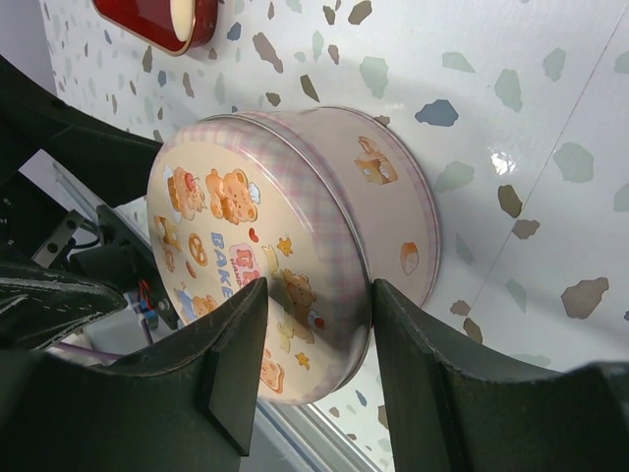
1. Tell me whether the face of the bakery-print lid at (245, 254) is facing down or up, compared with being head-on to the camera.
Down
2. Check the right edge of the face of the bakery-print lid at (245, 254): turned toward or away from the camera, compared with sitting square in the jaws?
Toward
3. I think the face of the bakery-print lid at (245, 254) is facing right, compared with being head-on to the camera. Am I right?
No
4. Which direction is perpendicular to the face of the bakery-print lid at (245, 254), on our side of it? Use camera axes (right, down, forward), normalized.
x=-0.65, y=0.30, z=-0.69
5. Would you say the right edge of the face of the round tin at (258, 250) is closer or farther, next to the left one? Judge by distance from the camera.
Closer
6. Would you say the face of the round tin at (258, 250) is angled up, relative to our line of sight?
No
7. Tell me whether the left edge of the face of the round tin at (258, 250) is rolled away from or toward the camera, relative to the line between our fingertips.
Away
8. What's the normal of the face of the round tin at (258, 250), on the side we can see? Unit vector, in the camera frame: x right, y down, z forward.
x=-0.65, y=0.30, z=-0.70
